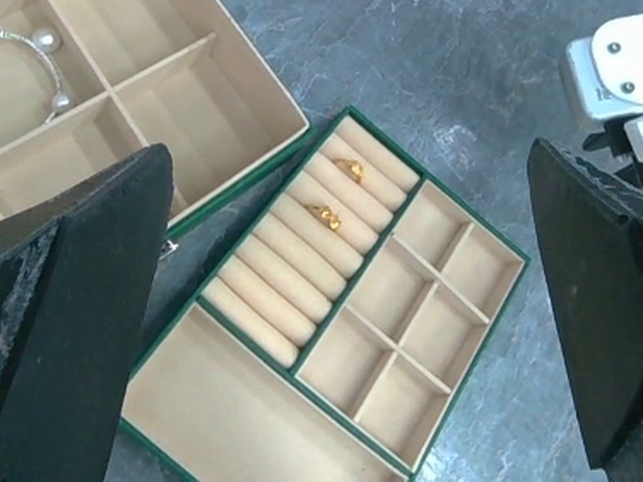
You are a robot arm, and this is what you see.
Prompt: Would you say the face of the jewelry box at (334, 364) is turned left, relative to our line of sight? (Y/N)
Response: N

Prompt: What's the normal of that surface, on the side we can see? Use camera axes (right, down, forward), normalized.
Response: [0.29, -0.14, -0.95]

